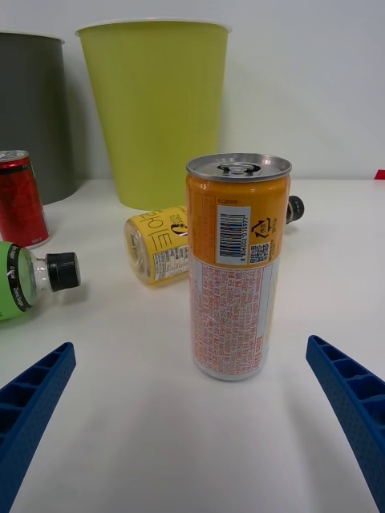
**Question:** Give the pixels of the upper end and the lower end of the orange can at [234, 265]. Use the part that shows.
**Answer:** [238, 153] and [229, 379]

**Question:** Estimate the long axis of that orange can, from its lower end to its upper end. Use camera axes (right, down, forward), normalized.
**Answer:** [-0.04, -0.86, -0.51]

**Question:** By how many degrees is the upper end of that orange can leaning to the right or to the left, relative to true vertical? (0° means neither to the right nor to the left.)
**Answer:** Left by 1°.

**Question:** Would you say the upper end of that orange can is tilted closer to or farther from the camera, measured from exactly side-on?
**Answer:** Closer.

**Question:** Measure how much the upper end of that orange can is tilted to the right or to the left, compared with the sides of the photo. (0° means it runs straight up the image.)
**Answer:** Right by 2°.

